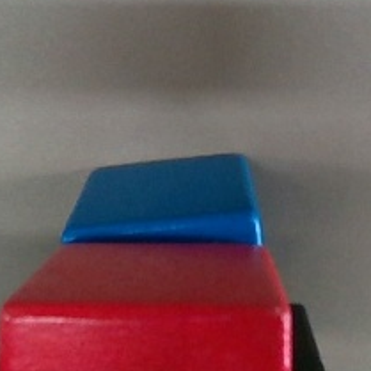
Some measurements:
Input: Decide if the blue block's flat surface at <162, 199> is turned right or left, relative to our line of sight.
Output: Left
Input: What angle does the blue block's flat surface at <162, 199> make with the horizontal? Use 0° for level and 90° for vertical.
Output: 89°
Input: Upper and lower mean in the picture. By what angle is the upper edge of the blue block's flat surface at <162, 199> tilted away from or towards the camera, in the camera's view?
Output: Away from the camera by 69°
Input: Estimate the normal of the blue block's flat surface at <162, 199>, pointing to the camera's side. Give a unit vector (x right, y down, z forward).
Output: x=-0.08, y=-0.93, z=-0.35
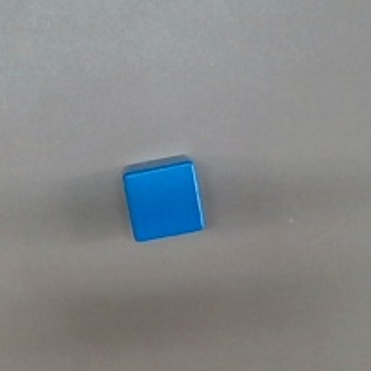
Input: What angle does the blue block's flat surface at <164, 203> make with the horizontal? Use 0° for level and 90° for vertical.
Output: 1°
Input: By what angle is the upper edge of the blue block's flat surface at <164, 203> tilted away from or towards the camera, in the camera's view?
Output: Towards the camera by 10°
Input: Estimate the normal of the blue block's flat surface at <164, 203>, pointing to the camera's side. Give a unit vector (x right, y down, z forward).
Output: x=0.07, y=0.14, z=-0.99
